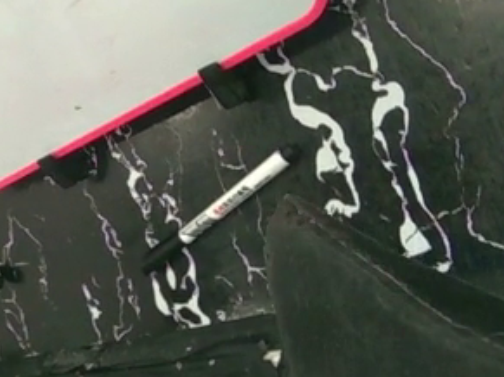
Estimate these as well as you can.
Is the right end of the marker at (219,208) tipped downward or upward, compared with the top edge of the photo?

upward

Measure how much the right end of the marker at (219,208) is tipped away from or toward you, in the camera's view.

toward me by 33 deg

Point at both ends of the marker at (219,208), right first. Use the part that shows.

(297,146) and (142,269)

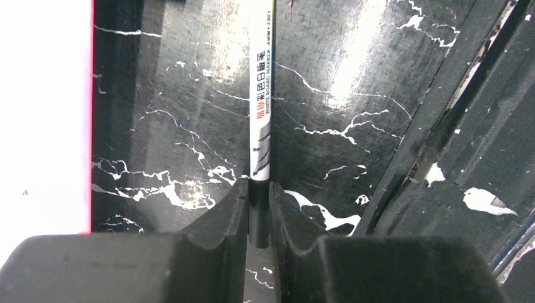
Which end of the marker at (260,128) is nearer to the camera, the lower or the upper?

the upper end

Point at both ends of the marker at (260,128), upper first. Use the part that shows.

(261,0) and (259,247)

